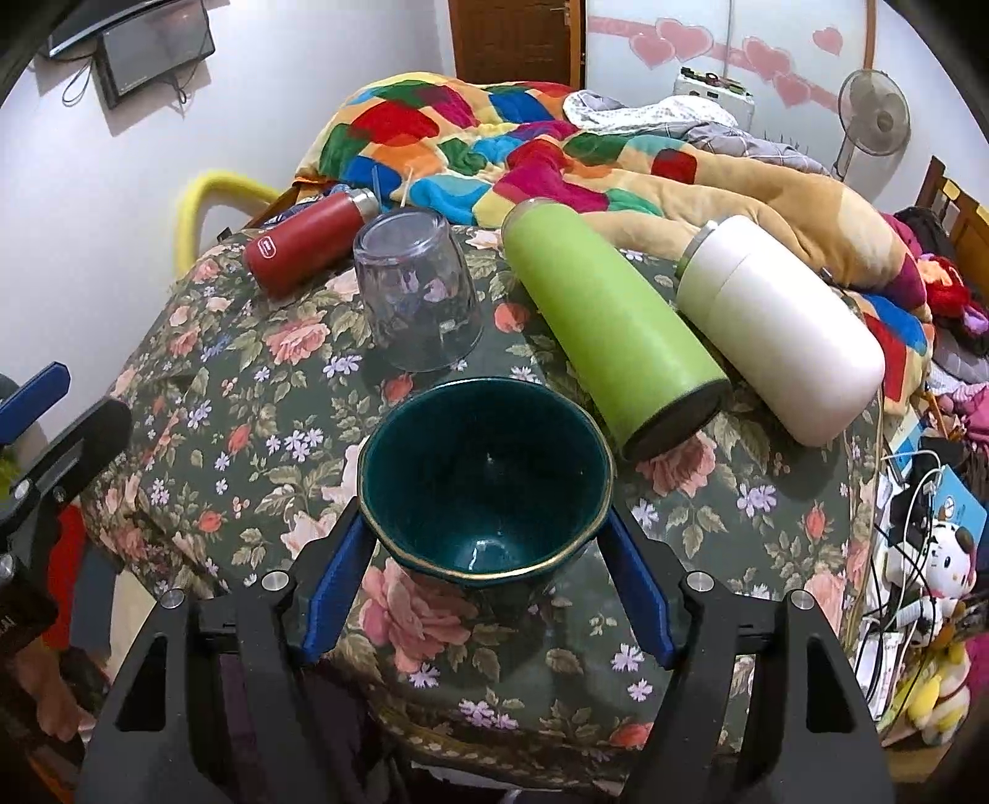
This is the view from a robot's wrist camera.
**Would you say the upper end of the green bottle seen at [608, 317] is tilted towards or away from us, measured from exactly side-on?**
away

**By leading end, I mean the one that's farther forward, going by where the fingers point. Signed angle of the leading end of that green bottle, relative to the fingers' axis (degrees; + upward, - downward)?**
42

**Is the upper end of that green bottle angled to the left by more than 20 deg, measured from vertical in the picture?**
yes

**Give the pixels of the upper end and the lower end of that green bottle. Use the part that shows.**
[515, 207] and [689, 437]

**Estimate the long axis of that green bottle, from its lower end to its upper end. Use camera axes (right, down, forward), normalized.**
[-0.34, -0.78, 0.52]

